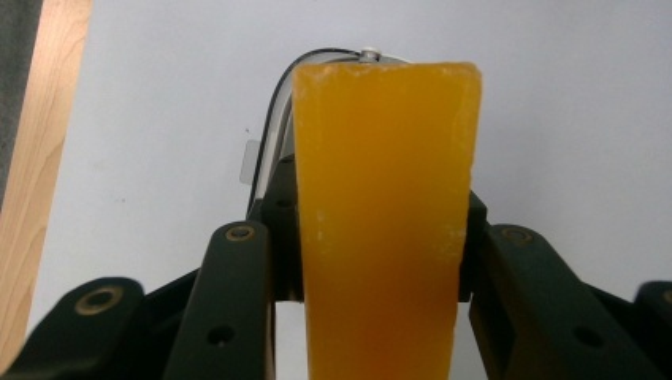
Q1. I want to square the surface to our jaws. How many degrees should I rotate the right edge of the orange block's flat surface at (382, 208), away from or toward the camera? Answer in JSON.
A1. {"turn": "none", "degrees": 0}

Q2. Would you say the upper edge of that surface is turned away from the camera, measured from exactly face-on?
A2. no

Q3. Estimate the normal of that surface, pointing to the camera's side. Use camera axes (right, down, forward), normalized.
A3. [0.01, 0.22, -0.97]

